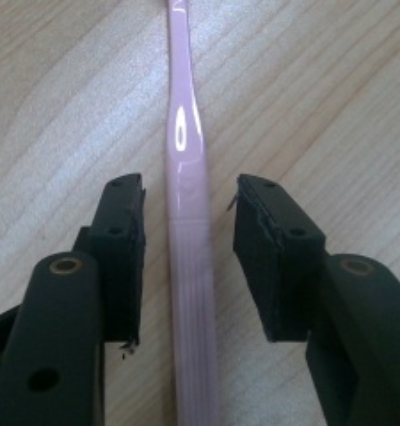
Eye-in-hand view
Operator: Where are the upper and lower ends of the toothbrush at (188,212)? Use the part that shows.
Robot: (178,0) and (197,425)
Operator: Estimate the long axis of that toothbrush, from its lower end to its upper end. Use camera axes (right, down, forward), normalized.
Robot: x=-0.05, y=-1.00, z=0.04
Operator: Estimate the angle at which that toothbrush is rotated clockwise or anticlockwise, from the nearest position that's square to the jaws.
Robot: 3° anticlockwise.
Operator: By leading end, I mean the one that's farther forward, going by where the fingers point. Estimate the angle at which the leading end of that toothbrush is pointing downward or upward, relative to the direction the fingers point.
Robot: 70° up.
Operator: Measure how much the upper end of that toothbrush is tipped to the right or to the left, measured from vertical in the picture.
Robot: 3° left.
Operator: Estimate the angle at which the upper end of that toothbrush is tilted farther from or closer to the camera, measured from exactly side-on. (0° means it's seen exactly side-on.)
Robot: 3° farther.
